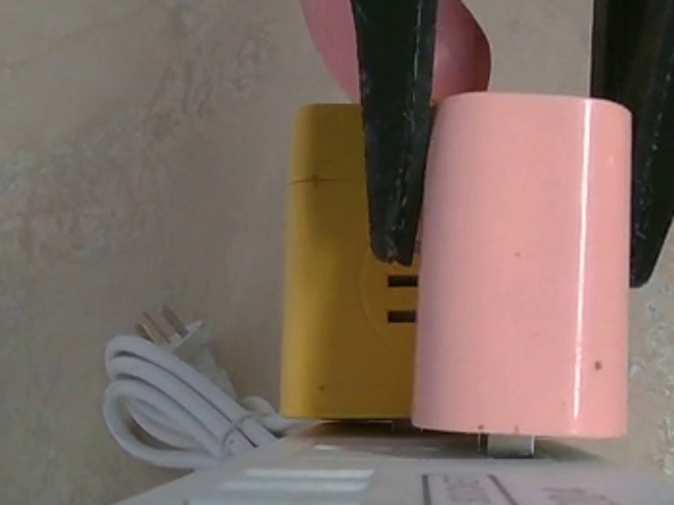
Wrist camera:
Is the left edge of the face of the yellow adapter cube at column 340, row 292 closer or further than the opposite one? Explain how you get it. Normal (right, down, forward): [-0.15, -0.15, -0.98]
Result: further
